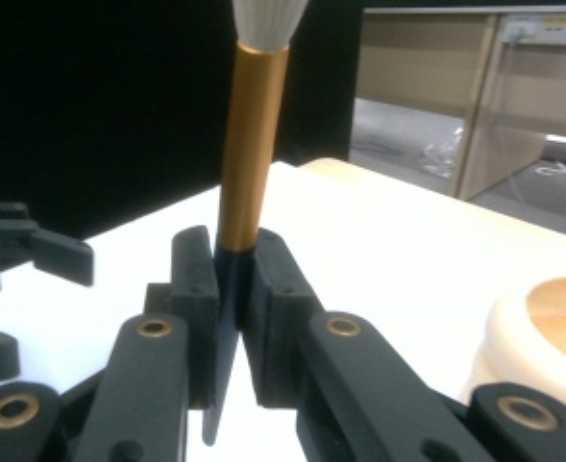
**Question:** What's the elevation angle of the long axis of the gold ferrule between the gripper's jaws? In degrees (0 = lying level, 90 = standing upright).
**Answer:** 79 deg

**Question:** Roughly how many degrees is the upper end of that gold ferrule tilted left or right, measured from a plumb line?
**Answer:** 11 deg right

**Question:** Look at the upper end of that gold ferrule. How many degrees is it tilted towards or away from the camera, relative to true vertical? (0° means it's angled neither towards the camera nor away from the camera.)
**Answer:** 1 deg away

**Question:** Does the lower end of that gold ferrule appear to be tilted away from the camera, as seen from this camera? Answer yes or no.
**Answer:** yes

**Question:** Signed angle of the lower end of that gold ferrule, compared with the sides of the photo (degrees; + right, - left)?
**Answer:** -9

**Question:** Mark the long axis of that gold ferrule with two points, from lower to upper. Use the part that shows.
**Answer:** (234, 250) and (264, 47)

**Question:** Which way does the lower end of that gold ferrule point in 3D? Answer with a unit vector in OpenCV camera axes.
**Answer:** (-0.18, 0.84, 0.50)

